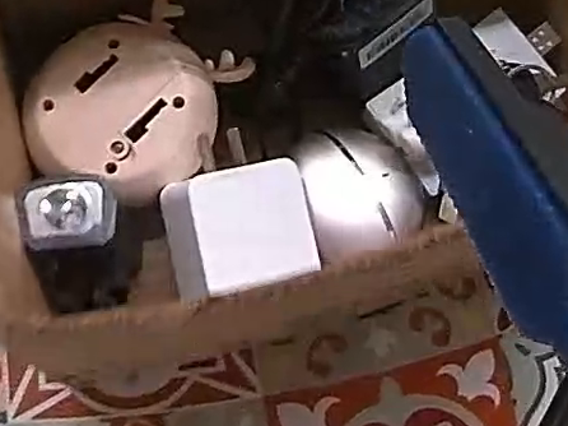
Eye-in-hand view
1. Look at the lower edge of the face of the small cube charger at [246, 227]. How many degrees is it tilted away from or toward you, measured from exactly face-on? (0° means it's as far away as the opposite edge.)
Toward me by 17 deg
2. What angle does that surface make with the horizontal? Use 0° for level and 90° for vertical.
2 deg
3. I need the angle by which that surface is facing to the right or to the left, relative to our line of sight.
To the right by 7 deg
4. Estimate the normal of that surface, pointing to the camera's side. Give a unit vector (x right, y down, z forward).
x=0.15, y=-0.30, z=-0.94
